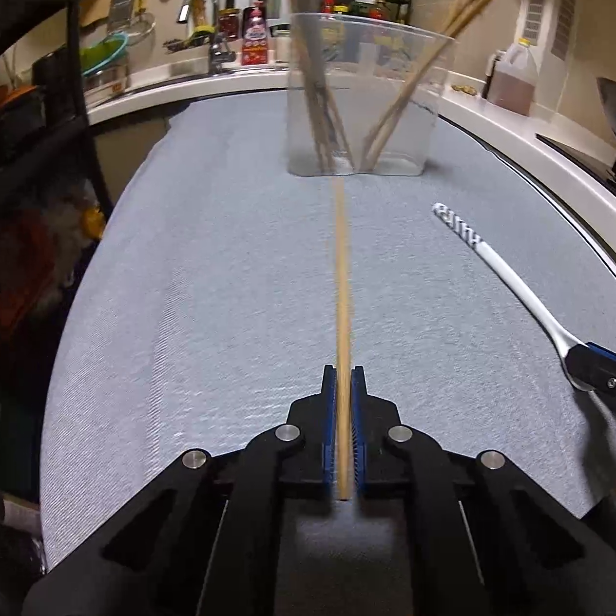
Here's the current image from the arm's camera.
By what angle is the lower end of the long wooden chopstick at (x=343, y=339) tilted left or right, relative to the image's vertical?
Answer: 1 deg right
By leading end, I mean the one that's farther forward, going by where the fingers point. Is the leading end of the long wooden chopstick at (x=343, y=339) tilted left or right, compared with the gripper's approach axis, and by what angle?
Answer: 1 deg left
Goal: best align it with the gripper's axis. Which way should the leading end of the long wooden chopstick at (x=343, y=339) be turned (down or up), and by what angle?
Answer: turn it 31 deg down
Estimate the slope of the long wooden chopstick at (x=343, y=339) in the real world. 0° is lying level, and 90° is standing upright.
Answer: 2 deg
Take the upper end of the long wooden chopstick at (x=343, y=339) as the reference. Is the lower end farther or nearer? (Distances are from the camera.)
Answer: nearer
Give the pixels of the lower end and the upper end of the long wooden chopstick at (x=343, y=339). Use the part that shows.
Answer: (x=346, y=499) and (x=340, y=178)
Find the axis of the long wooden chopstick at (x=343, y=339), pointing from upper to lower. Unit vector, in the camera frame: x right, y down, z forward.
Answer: [-0.07, 0.75, -0.66]
